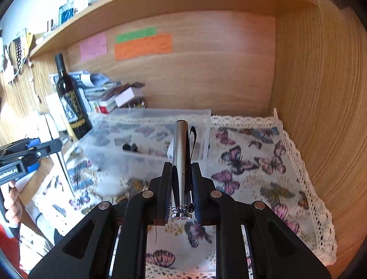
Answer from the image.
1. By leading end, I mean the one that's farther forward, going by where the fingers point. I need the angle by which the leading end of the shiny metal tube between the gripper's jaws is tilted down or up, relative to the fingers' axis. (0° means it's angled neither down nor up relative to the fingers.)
up by 35°
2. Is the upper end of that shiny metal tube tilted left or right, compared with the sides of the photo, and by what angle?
left by 1°
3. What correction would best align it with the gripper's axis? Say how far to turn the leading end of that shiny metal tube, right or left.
0°
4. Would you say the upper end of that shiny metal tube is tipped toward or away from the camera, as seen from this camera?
away from the camera
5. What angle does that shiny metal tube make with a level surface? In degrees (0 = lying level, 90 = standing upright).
14°
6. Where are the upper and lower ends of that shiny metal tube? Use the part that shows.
(181, 120) and (182, 219)
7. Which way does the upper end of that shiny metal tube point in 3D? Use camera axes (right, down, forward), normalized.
(-0.02, -0.79, 0.61)
